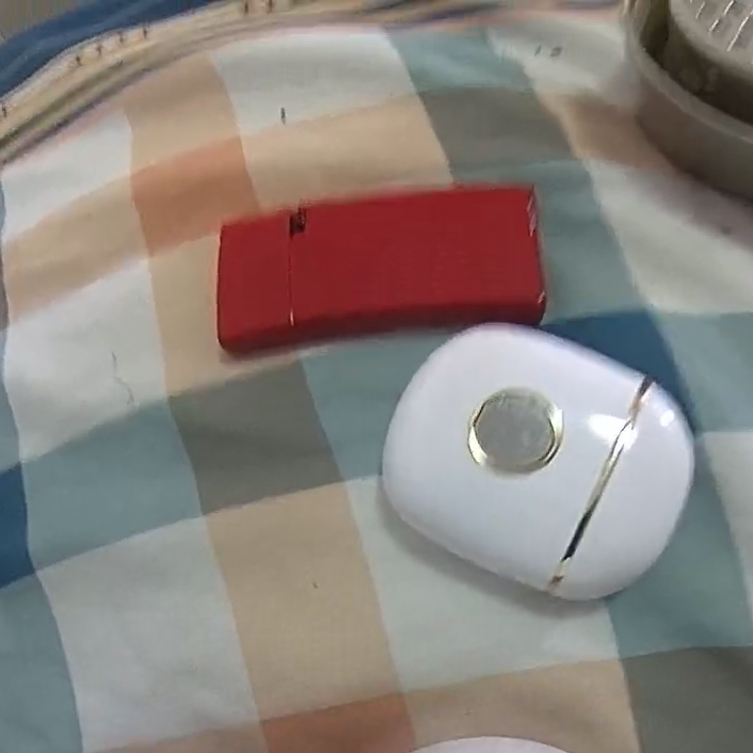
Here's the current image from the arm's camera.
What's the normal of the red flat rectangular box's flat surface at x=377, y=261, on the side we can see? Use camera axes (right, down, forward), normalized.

[-0.15, -0.38, -0.91]

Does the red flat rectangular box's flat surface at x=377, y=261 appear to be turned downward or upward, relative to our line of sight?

upward

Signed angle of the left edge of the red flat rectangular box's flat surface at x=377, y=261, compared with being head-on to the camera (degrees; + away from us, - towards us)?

10

